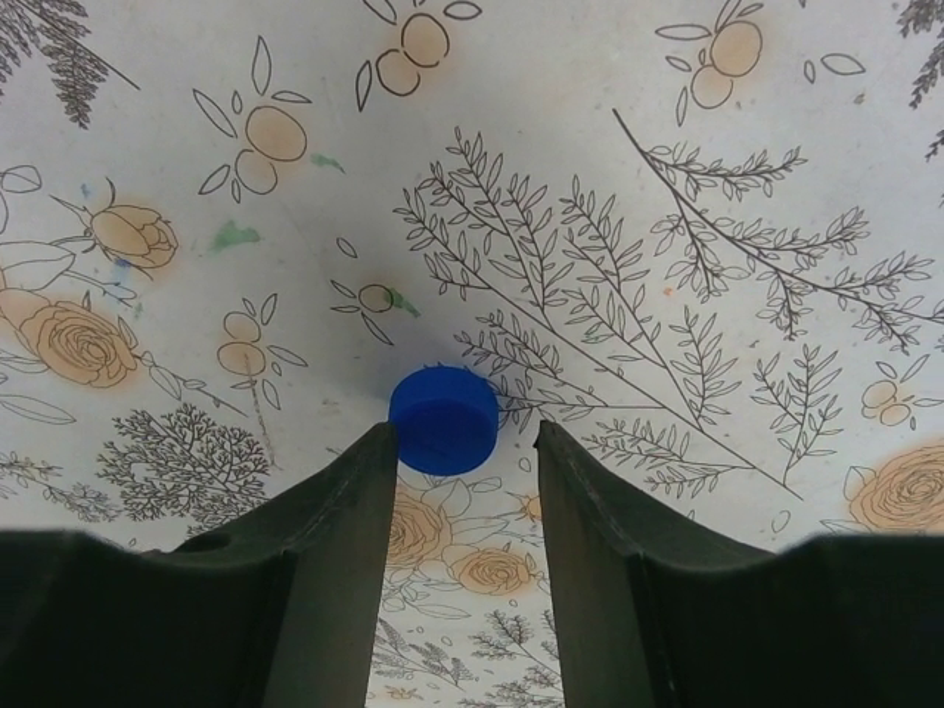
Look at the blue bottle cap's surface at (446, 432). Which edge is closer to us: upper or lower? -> Upper.
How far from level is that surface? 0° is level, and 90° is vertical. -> 2°.
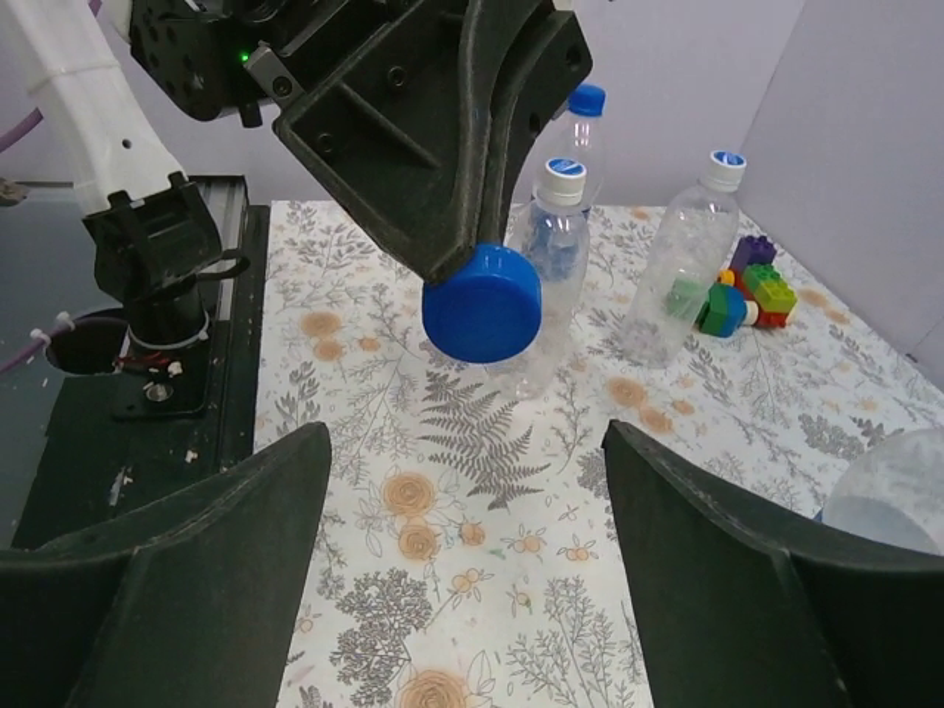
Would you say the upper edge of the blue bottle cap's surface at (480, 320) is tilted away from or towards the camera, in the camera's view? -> Towards.
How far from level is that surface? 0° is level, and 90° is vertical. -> 87°.
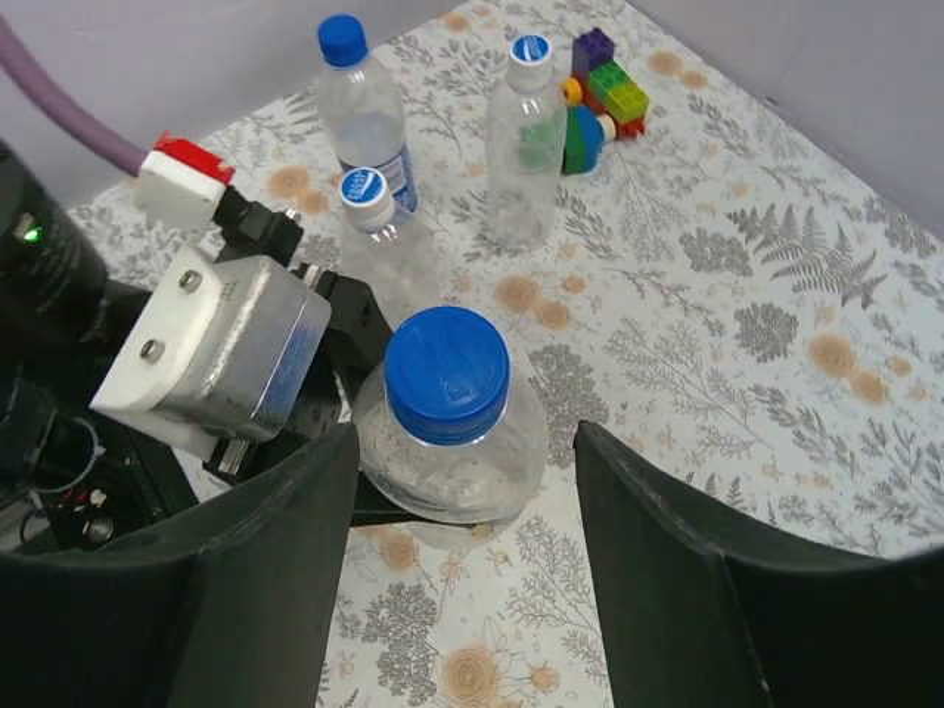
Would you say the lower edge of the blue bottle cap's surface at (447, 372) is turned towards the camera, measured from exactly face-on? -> Yes.
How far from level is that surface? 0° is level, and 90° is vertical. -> 7°.
